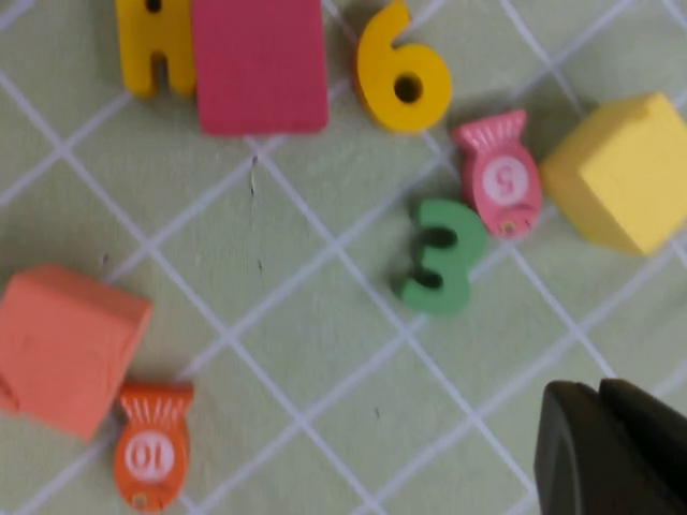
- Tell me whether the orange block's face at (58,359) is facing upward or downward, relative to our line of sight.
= down
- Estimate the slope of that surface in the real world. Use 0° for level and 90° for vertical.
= 2°
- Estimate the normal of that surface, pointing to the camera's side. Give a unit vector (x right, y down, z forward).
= x=0.15, y=0.11, z=-0.98
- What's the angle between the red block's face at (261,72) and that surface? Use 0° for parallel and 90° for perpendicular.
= 5°
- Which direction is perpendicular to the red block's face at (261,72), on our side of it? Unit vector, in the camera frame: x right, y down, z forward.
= x=0.11, y=0.04, z=-0.99
